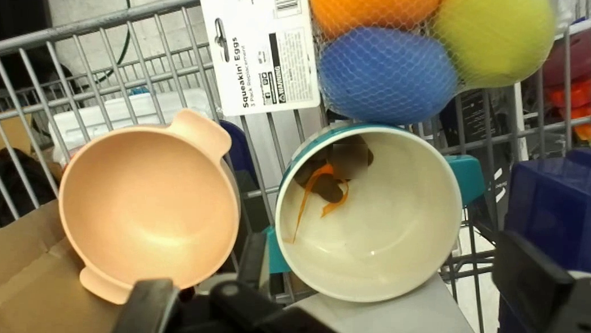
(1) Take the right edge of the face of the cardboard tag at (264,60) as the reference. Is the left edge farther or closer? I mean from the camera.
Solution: Farther.
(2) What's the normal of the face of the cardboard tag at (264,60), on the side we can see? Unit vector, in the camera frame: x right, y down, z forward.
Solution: (-0.37, 0.26, -0.89)
